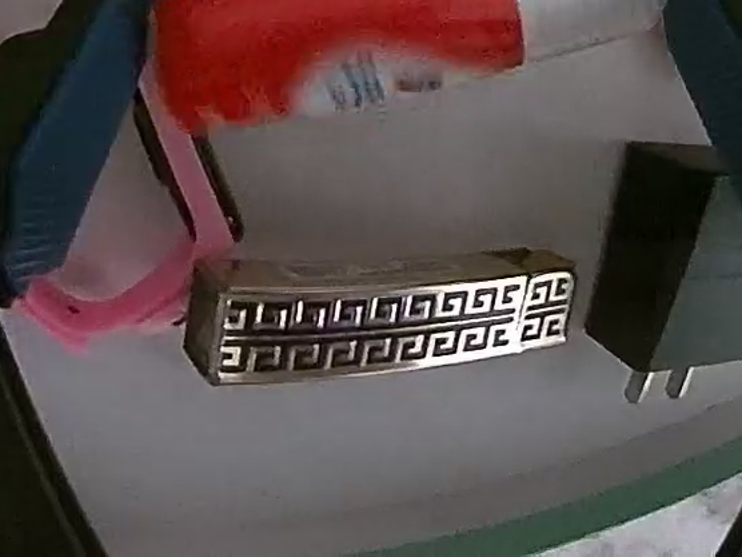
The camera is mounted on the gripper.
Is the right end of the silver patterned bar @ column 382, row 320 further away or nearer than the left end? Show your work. Ends: right column 579, row 289; left column 184, row 329
Axis, left to right (right, down, forward): x=0.86, y=-0.07, z=0.51
Result: Further away
